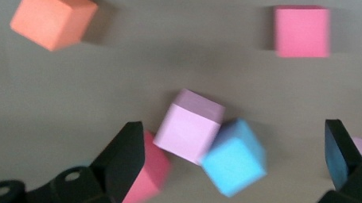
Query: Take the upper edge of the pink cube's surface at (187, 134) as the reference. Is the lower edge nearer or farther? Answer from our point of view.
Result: farther
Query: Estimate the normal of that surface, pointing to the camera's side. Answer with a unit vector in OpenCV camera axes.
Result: [-0.24, 0.35, -0.91]
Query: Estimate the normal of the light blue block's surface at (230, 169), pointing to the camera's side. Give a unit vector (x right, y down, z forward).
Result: [-0.28, 0.35, -0.90]
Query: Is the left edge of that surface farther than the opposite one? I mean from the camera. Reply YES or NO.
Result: YES
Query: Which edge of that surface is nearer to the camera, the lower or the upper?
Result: upper
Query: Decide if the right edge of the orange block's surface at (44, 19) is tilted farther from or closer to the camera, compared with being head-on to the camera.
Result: closer
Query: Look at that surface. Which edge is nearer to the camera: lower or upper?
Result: upper
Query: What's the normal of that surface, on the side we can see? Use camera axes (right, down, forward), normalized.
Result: [-0.20, 0.38, -0.90]
